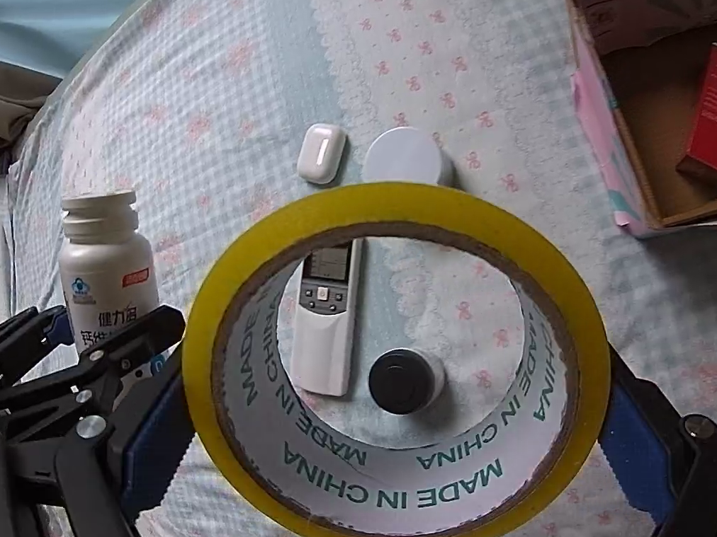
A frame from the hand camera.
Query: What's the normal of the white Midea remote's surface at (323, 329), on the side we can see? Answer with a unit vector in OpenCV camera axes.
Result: [-0.39, -0.07, -0.92]
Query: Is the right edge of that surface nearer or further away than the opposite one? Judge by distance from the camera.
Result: nearer
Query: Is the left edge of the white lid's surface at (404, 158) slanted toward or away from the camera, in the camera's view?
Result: away from the camera
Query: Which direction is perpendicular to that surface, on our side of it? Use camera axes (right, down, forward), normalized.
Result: [-0.44, -0.03, -0.90]
